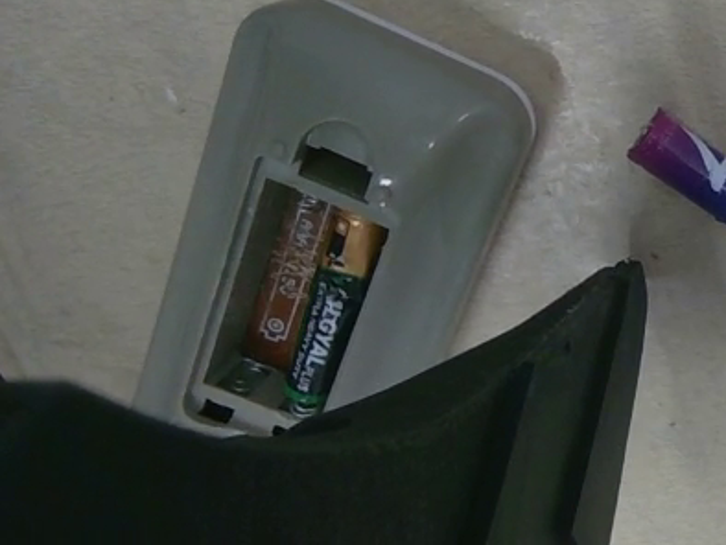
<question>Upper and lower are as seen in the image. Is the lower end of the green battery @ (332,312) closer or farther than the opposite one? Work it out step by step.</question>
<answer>Ends: lower (296,416); upper (366,217)
Axis, upper to lower (right, down, forward): [-0.23, 0.78, 0.58]
Result: Farther.</answer>
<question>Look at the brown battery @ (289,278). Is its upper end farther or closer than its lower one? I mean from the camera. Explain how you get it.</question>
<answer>Ends: upper (317,195); lower (260,366)
Axis, lower to upper (right, down, forward): [0.22, -0.74, -0.64]
Result: Closer.</answer>
